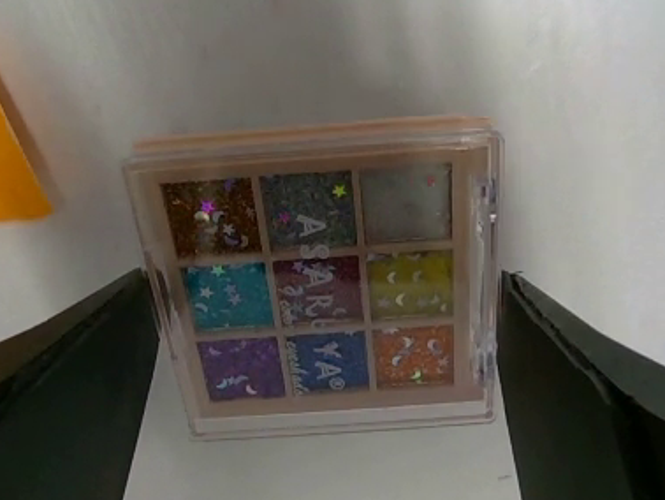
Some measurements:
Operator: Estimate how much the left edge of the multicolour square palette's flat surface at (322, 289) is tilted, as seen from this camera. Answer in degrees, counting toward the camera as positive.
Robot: 0
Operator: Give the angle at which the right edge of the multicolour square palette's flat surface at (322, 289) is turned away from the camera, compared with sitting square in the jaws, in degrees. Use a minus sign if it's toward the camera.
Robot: 2
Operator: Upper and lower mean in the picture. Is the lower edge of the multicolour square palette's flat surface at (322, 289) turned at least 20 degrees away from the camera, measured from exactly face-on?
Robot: yes
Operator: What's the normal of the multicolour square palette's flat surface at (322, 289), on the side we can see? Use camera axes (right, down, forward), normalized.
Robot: [0.01, 0.48, -0.88]
